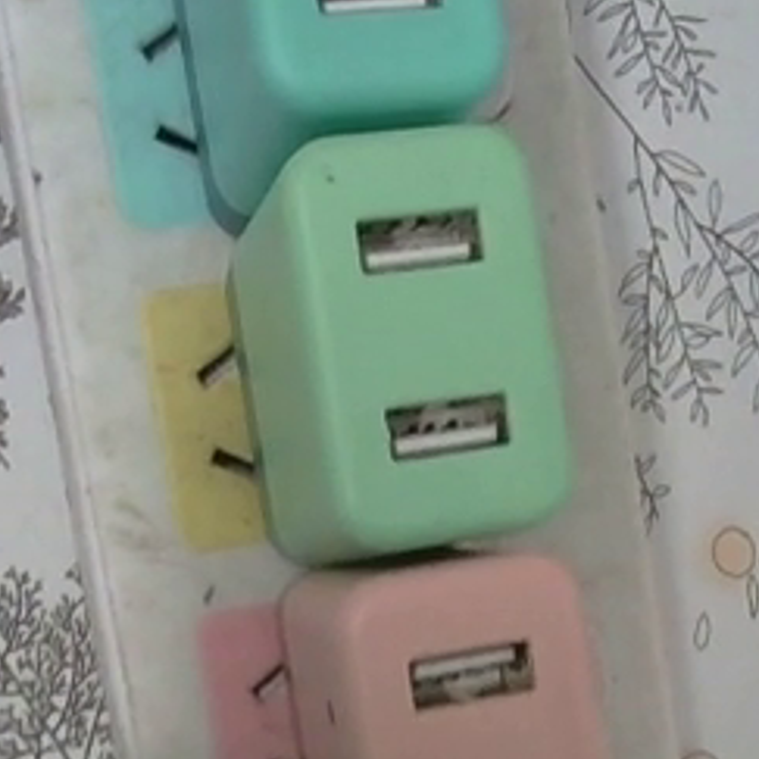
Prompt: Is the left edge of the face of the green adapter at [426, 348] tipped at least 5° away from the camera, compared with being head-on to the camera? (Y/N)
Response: N

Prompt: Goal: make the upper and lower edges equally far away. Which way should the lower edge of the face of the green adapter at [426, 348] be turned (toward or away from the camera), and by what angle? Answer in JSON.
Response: {"turn": "away", "degrees": 12}

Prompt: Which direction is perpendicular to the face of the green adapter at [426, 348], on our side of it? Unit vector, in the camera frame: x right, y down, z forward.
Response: (0.23, -0.19, -0.96)

